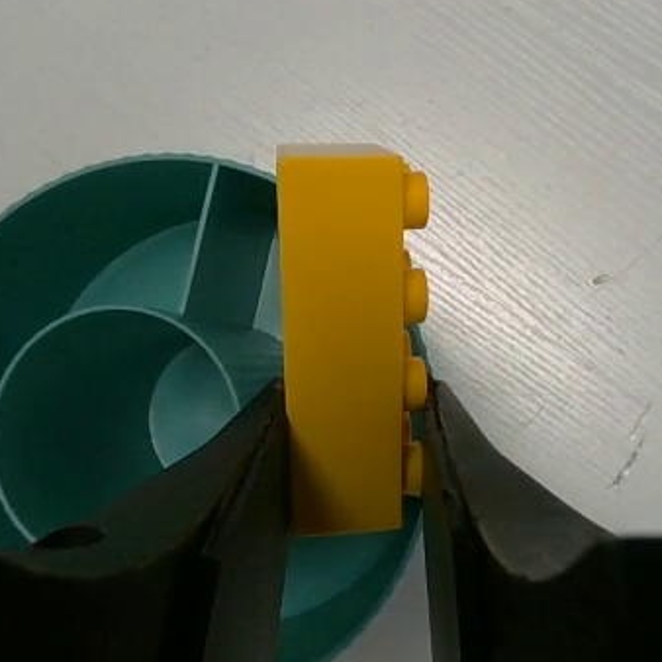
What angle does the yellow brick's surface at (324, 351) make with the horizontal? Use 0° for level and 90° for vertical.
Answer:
21°
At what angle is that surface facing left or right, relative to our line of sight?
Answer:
2° right
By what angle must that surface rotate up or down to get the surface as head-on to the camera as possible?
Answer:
turn it 16° up
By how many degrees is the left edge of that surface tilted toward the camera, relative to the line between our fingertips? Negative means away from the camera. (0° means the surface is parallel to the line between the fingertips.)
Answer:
8
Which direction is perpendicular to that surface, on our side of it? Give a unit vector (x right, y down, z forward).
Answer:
(0.05, 0.24, -0.97)
